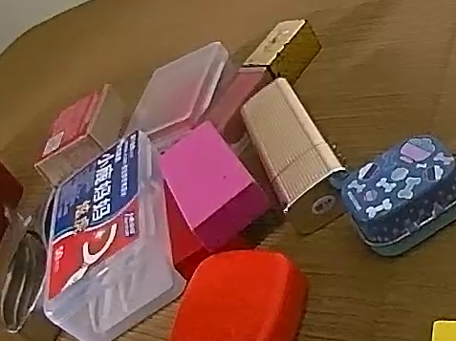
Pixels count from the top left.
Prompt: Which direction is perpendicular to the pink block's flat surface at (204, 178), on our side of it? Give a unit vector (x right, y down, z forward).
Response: x=-0.52, y=-0.65, z=-0.55

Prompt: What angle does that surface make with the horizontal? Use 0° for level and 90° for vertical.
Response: 2°.

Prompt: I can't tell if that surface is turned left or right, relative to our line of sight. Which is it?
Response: Left.

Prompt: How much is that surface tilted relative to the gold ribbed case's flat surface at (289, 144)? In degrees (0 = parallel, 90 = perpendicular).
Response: 3°.

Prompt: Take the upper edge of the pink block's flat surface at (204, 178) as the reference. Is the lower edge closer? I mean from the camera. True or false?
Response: True.

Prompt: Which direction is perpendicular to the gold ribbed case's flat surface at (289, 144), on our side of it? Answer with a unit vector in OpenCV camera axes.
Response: x=-0.57, y=-0.62, z=-0.54

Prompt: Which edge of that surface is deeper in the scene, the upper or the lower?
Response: Upper.

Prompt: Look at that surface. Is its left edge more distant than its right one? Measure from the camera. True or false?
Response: True.

